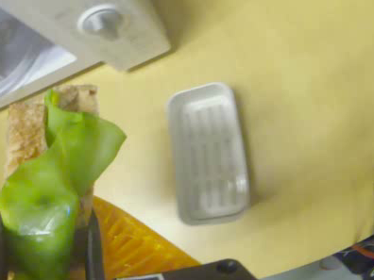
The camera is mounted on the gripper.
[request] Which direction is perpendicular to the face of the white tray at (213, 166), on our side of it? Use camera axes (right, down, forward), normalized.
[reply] x=-0.14, y=-0.06, z=-0.99
